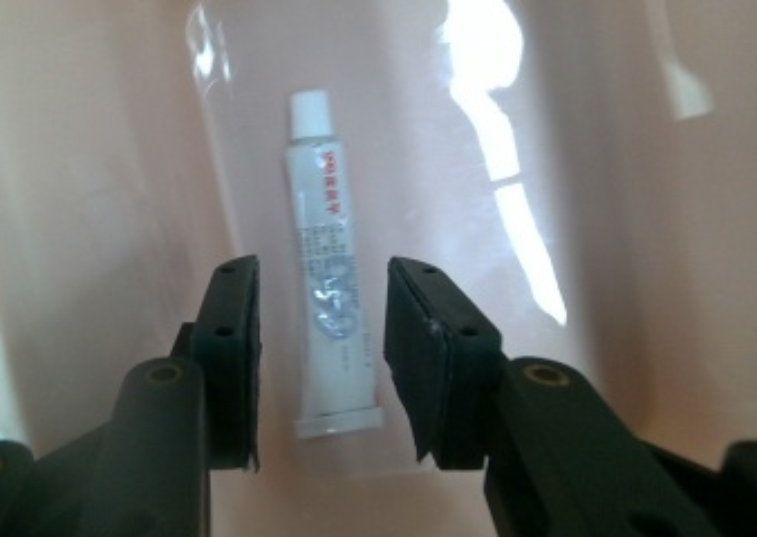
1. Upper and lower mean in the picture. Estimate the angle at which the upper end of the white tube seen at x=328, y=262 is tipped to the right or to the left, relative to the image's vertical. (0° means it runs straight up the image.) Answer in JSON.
{"direction": "left", "degrees": 7}
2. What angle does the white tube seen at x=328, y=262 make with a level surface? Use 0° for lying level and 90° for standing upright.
0 degrees
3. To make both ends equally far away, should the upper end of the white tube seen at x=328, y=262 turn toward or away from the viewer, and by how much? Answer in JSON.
{"turn": "away", "degrees": 7}
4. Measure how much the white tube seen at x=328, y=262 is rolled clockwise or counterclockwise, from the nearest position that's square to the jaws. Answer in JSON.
{"direction": "CCW", "degrees": 8}
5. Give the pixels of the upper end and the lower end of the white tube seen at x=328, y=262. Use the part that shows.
x=308, y=91 and x=348, y=434
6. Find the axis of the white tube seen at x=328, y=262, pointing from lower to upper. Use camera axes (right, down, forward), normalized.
[-0.10, -0.99, -0.13]
